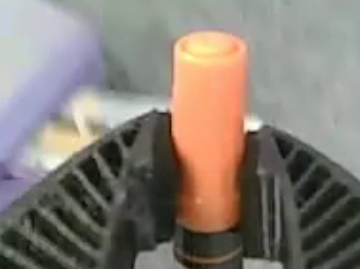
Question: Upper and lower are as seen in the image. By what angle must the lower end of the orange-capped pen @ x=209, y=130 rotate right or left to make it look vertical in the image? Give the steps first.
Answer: Ends: lower x=205, y=231; upper x=214, y=32
Result: Turn it right by 3°

